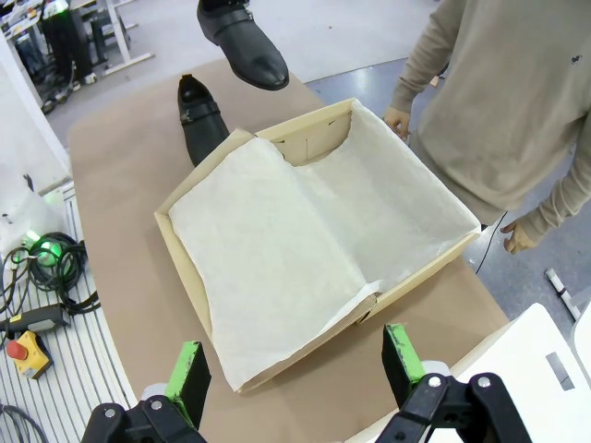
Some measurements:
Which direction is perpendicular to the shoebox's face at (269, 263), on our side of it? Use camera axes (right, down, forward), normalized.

x=-0.48, y=-0.19, z=-0.86

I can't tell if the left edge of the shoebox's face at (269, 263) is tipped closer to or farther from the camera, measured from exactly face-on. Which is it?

Farther.

